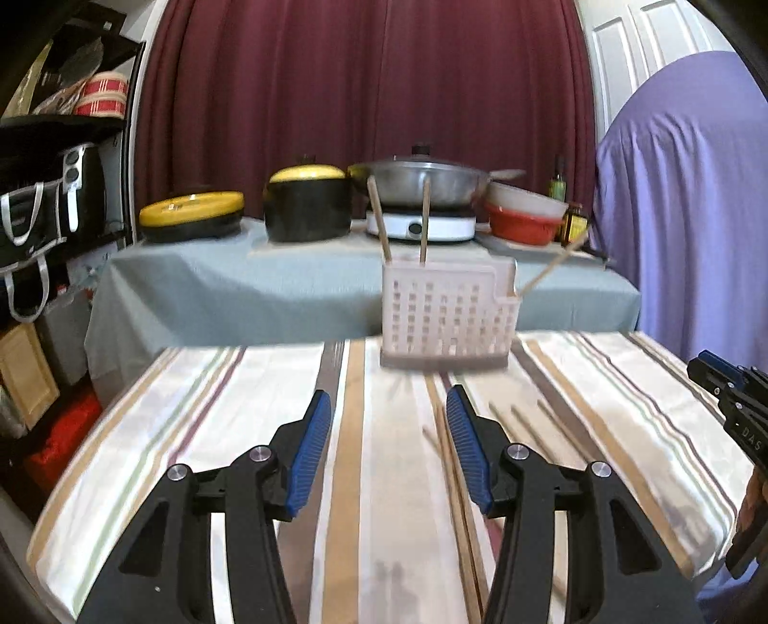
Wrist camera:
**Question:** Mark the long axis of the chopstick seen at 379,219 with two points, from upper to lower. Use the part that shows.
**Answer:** 369,175 and 389,263

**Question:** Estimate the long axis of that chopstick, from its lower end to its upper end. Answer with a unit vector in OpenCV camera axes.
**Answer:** x=-0.20, y=-0.75, z=-0.63

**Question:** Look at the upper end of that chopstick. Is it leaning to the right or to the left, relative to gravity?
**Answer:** To the left

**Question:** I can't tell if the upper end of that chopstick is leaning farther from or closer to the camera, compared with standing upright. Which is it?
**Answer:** Closer to the camera

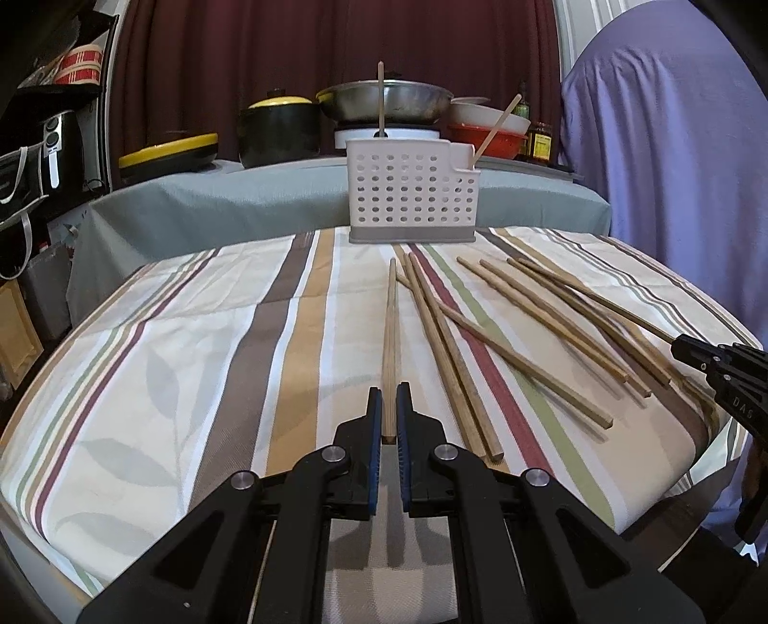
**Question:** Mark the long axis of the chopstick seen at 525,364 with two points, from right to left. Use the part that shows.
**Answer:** 610,427 and 435,305

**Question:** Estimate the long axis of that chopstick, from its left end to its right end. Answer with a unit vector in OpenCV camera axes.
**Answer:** x=0.51, y=0.42, z=-0.75

